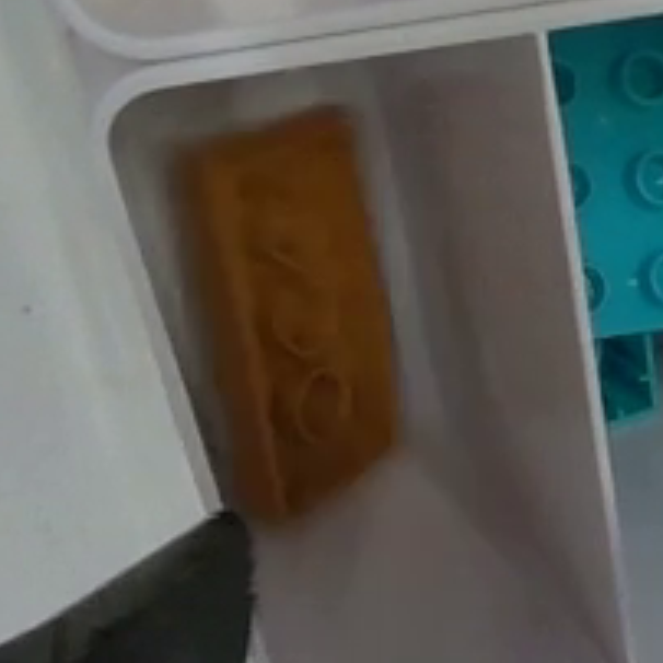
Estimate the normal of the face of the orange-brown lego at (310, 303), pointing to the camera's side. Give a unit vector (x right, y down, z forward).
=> [0.78, 0.13, -0.62]
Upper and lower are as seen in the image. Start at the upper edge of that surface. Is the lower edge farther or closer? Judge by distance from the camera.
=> farther
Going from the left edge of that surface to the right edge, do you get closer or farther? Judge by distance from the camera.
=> farther
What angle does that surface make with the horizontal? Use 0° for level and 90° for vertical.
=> 40°
